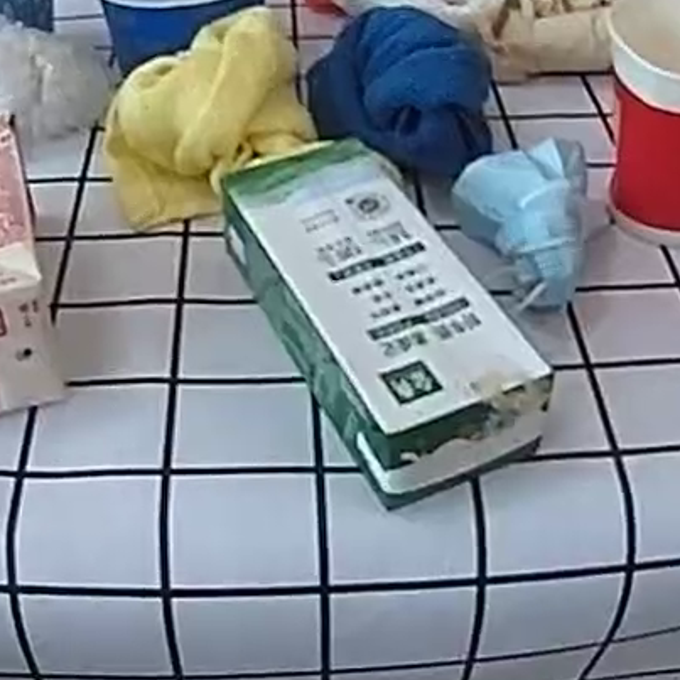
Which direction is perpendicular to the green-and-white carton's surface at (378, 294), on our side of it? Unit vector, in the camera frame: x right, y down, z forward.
(-0.03, -0.69, -0.73)
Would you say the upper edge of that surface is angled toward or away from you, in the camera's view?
Away from me
